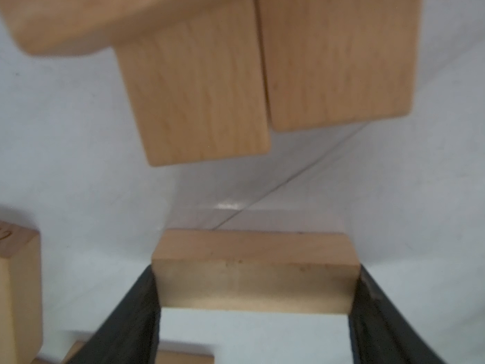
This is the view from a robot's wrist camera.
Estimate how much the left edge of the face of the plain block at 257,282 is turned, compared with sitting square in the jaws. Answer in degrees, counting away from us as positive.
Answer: 2
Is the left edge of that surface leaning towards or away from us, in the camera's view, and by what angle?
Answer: 1° away
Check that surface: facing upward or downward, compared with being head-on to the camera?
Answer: down
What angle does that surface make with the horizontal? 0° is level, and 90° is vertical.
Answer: 3°
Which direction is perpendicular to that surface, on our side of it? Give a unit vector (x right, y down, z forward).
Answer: x=-0.07, y=0.44, z=-0.90
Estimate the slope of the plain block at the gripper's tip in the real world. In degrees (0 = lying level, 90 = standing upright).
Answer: 1°
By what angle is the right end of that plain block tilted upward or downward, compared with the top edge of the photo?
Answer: 0°
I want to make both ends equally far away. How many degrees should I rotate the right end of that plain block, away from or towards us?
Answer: turn it 2° away from us
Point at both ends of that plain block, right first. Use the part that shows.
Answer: 361,274 and 149,273
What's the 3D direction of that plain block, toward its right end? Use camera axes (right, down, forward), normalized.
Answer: x=1.00, y=0.00, z=-0.08
